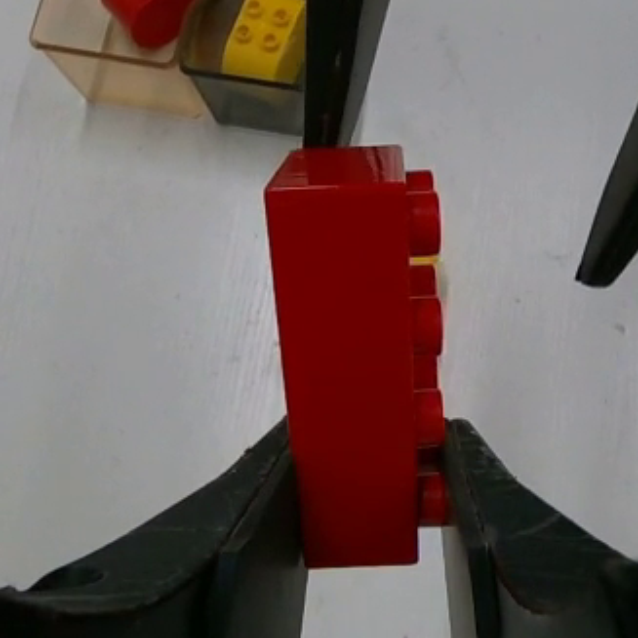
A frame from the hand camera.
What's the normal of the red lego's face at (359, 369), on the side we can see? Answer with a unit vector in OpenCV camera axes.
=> x=-0.04, y=0.35, z=-0.93
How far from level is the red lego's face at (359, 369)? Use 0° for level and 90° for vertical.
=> 34°.
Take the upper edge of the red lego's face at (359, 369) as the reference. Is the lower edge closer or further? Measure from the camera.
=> Further.
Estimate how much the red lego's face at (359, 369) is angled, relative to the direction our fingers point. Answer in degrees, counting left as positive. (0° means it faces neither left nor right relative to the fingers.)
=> -4
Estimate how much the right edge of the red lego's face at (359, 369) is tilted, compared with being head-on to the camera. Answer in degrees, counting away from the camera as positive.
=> 0
